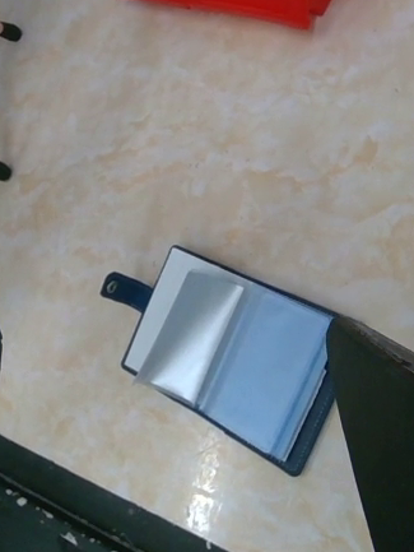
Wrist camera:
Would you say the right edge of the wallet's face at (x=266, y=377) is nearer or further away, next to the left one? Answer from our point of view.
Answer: Nearer.
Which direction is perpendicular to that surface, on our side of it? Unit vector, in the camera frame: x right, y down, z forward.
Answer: [-0.48, -0.21, -0.85]
